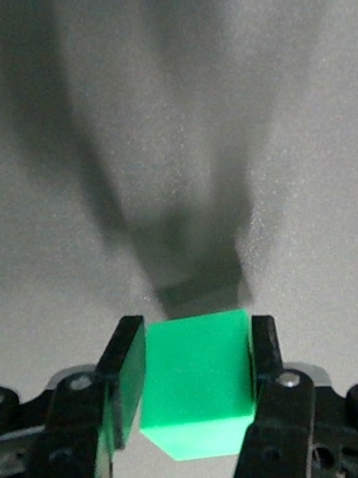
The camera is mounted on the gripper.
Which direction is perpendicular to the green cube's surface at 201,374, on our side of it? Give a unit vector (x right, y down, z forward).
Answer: [-0.23, -0.57, -0.79]
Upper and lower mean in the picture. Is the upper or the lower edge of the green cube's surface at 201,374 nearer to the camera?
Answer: The lower edge.
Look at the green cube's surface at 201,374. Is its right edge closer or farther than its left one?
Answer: Closer.
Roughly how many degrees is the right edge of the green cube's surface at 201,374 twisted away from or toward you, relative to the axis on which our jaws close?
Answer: Toward me by 8 degrees.
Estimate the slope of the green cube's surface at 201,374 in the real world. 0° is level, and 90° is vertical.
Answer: 79 degrees.
